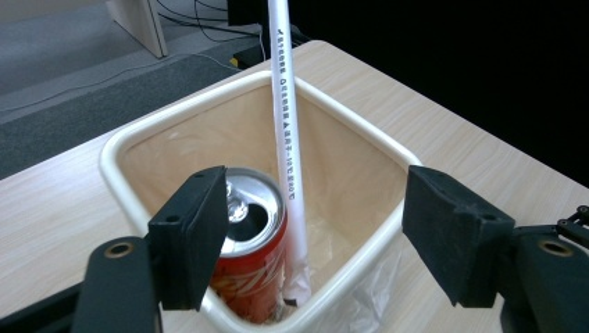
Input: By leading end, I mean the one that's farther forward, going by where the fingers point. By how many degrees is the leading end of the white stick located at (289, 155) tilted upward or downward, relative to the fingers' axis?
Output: 56 deg upward
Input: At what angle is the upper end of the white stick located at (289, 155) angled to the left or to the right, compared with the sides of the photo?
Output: 5 deg to the left
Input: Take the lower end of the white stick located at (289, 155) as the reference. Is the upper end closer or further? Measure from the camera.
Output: Further
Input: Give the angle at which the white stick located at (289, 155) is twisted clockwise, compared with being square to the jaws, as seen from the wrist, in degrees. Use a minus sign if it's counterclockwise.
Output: -6
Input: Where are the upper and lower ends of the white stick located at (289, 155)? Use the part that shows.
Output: (276, 0) and (302, 305)
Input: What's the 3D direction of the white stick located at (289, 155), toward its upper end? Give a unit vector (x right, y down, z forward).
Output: x=-0.08, y=-0.96, z=0.28
